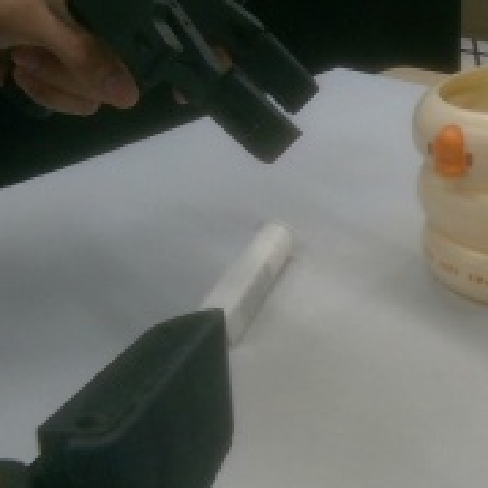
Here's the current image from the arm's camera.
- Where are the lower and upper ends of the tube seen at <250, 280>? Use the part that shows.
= <213, 334> and <286, 226>
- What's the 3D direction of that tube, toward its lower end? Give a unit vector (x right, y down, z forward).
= [-0.43, 0.59, -0.68]
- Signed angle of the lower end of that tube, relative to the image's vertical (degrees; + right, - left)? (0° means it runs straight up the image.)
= -34
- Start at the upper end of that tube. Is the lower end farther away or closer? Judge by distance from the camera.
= closer
